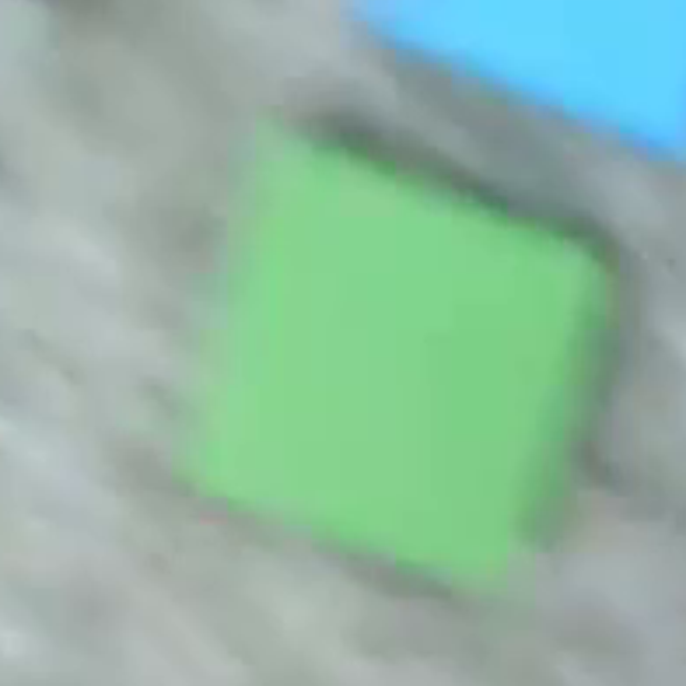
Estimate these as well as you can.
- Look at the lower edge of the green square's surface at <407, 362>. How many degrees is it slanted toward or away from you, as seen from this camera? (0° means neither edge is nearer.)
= 7 degrees away from me.
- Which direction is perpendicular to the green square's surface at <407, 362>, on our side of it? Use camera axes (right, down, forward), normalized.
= (-0.15, 0.12, -0.98)
